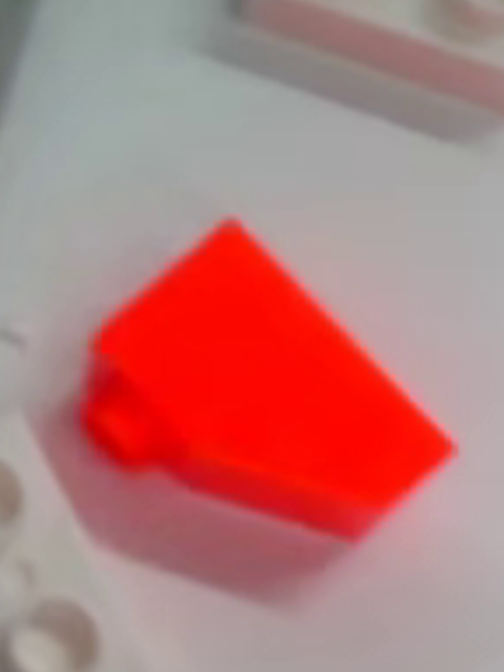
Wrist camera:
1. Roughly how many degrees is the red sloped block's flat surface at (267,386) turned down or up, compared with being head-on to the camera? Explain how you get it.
Normal (right, down, forward): (0.10, -0.23, -0.97)
Result: 12 deg up
